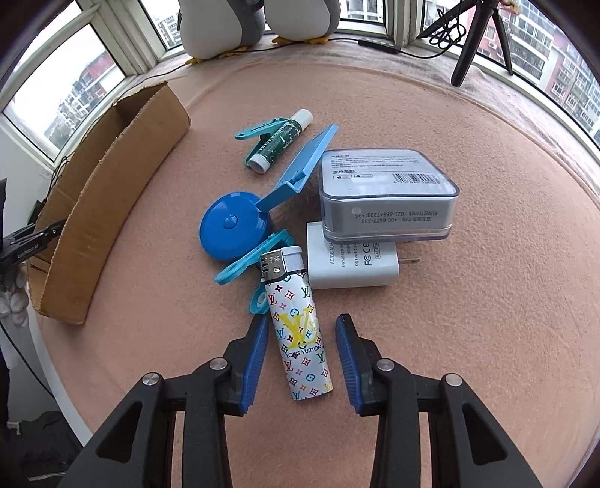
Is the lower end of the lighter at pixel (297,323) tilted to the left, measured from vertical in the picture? no
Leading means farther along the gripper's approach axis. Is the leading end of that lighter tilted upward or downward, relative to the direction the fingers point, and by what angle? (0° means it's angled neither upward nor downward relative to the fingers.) upward by 66 deg
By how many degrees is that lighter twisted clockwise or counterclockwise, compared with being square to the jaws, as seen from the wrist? counterclockwise by 14 deg
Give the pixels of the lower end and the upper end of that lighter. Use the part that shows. (315,397) and (280,248)
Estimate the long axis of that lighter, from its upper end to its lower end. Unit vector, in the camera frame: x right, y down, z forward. [0.22, 0.95, -0.23]
